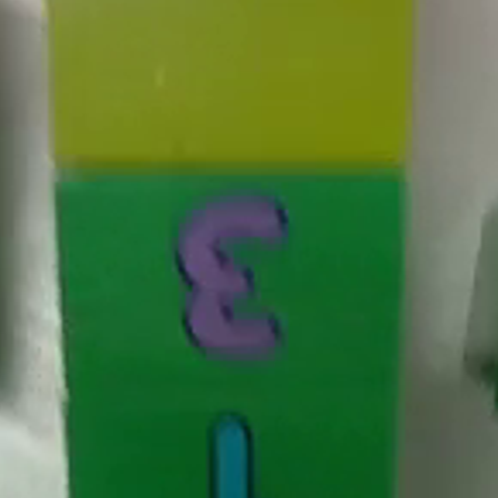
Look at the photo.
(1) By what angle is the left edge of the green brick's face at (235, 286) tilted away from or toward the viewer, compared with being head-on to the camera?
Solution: 2 deg toward.
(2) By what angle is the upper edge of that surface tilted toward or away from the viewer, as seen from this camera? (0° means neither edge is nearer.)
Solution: 0 deg.
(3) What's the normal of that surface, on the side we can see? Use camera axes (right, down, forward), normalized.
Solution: x=0.04, y=-0.03, z=-1.00
